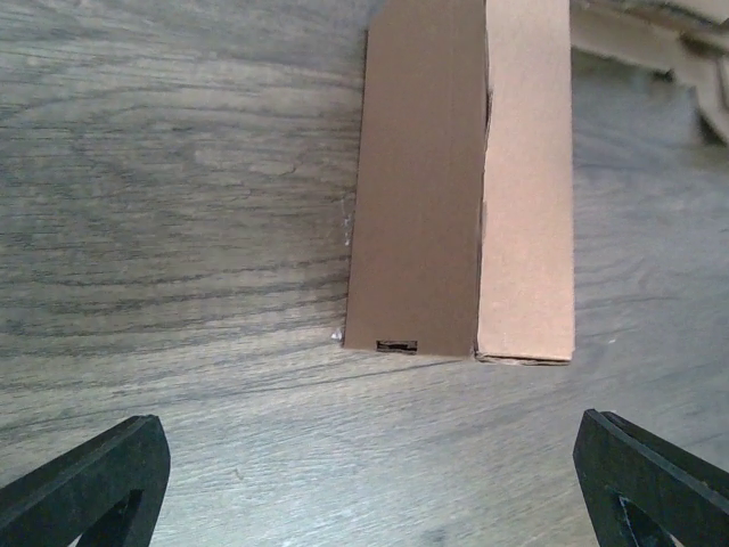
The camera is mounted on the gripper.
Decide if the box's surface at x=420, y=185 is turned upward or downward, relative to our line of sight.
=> Upward
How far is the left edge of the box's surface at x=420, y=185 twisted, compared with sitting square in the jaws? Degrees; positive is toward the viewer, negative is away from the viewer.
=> -60
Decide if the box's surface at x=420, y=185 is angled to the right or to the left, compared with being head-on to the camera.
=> To the left
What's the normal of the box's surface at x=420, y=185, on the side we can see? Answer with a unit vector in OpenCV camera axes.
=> (-0.87, -0.14, -0.47)
